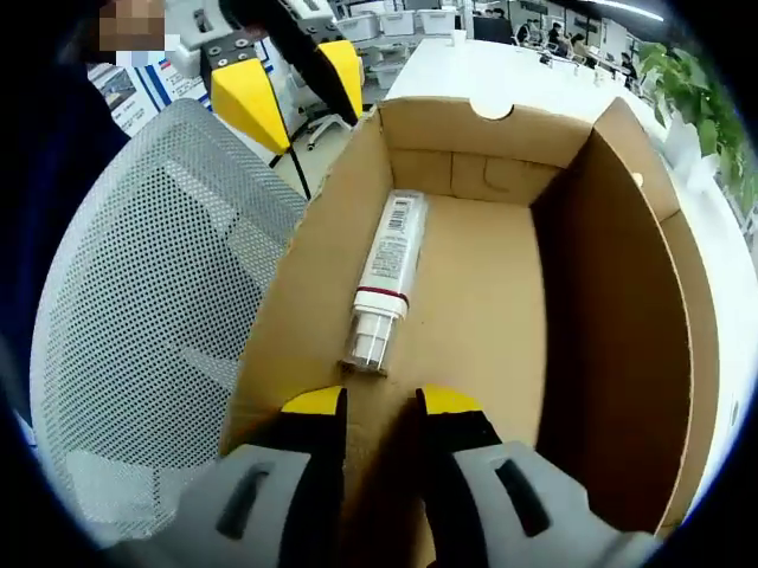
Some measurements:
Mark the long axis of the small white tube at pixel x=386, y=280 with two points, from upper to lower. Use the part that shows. x=410, y=189 and x=361, y=370
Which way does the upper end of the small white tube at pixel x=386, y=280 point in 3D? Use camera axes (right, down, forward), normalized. (0.25, -0.89, 0.37)
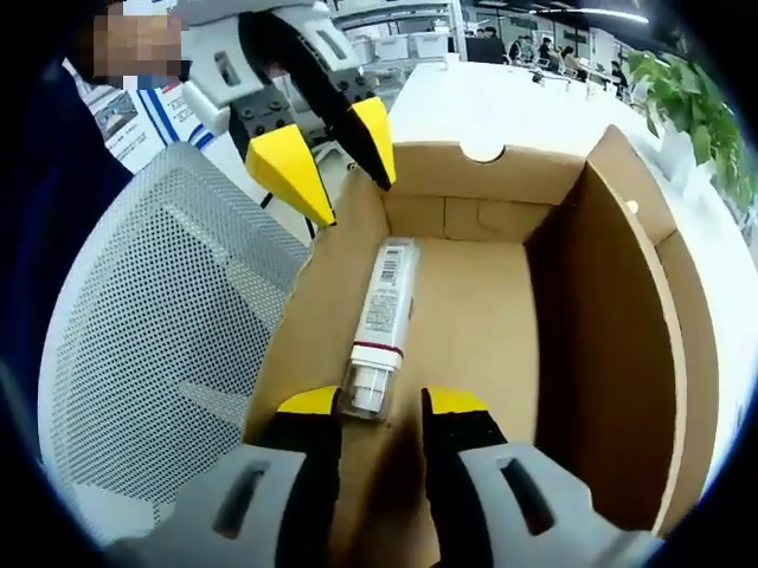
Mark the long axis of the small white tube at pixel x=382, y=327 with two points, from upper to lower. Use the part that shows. x=402, y=237 and x=362, y=417
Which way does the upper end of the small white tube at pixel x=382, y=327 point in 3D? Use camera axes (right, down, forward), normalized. (0.21, -0.85, 0.48)
